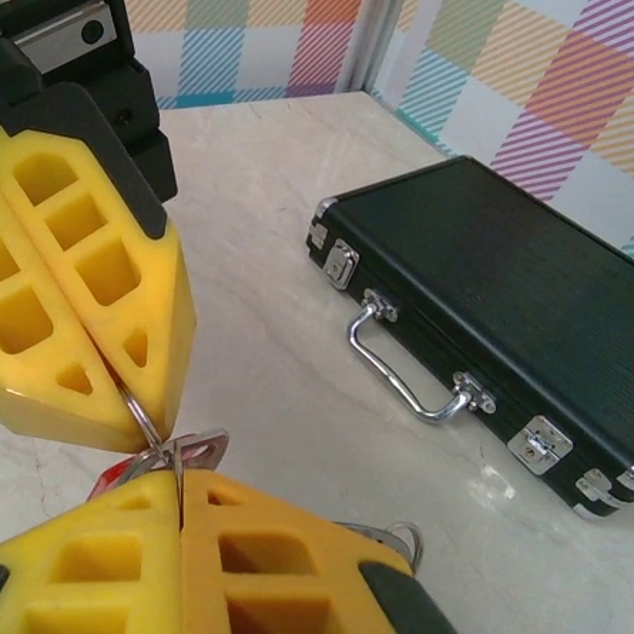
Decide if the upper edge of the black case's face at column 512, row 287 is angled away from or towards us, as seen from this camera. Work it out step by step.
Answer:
Normal (right, down, forward): [0.26, -0.67, -0.70]
Result: away
